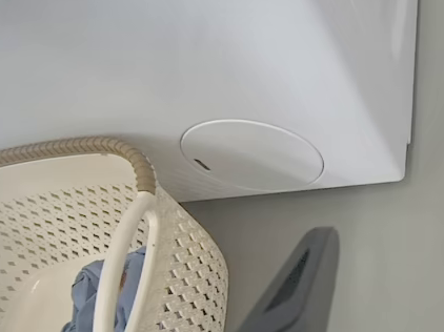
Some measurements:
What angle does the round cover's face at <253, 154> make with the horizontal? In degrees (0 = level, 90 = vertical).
89 degrees

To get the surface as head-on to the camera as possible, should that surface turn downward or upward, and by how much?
turn it upward by 60 degrees

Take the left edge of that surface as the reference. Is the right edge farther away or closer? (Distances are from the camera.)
closer

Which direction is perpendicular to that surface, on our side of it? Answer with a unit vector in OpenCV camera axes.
[-0.19, 0.86, -0.47]

